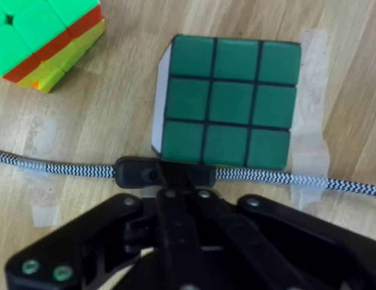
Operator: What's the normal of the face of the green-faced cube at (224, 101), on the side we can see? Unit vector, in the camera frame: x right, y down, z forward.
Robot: [0.22, 0.07, -0.97]
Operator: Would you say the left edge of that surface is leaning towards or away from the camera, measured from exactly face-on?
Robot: towards the camera
